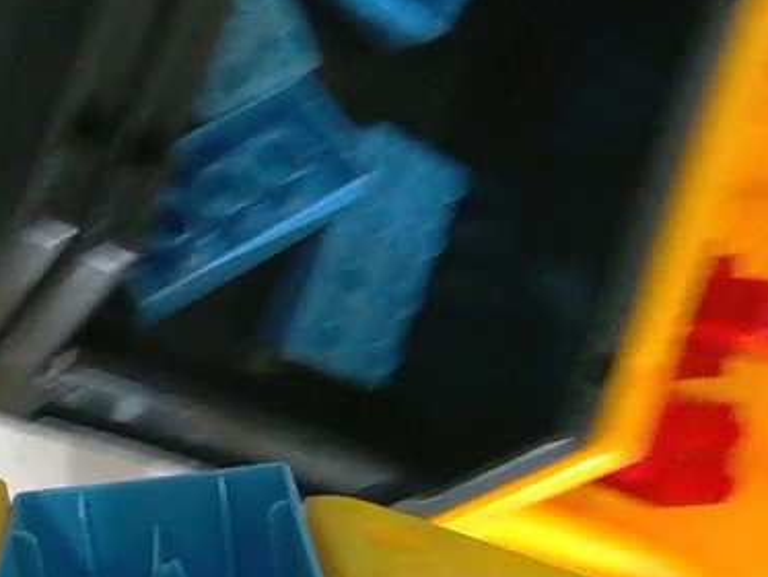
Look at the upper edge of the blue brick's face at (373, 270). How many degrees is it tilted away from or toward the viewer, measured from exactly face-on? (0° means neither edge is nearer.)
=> 4 degrees toward the viewer.
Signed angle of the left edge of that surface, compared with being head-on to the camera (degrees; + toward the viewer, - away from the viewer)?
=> 33
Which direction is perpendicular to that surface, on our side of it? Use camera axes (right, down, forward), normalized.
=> [0.55, 0.08, -0.83]
